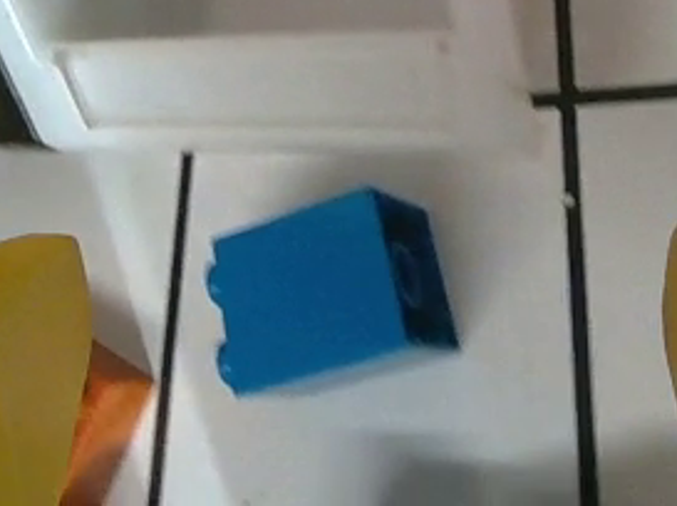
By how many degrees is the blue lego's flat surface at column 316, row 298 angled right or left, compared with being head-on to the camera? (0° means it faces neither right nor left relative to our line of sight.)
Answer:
Left by 26°
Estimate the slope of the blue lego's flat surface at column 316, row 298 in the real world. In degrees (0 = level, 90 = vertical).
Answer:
1°
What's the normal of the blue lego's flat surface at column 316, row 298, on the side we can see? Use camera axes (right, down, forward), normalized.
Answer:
(-0.42, -0.09, -0.90)
